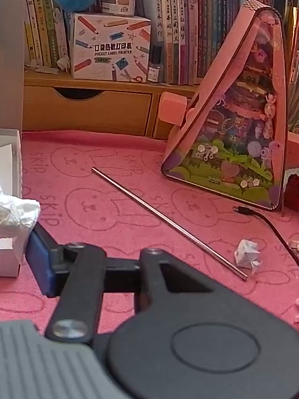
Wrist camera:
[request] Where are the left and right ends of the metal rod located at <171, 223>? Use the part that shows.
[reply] <91, 168> and <247, 278>
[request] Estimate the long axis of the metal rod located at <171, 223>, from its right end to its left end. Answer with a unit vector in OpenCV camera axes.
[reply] x=-0.77, y=-0.50, z=0.40
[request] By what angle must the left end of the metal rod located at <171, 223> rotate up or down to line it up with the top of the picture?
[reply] Turn it 35 degrees down
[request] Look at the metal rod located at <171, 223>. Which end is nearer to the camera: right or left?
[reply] Right
